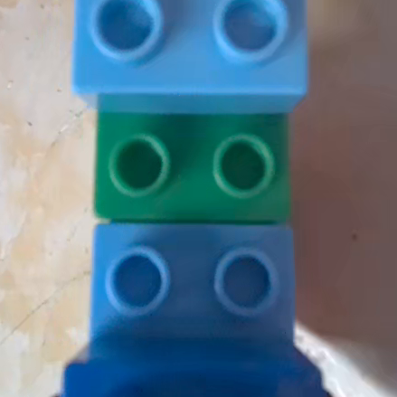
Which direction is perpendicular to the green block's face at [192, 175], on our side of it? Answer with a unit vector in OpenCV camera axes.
(-0.03, -0.05, -1.00)
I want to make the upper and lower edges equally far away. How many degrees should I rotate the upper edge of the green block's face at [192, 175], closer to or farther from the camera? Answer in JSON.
{"turn": "closer", "degrees": 5}
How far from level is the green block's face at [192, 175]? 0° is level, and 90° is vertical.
36°.
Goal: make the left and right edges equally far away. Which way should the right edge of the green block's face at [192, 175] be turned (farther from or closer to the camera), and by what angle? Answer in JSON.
{"turn": "farther", "degrees": 2}
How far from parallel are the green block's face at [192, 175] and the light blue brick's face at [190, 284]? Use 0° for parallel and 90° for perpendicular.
4°.
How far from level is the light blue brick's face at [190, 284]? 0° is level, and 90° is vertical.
39°.
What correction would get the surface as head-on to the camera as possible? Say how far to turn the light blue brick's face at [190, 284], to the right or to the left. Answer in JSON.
{"turn": "none", "degrees": 0}
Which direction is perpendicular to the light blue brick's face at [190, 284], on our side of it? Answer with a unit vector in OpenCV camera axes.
(0.02, -0.10, -0.99)
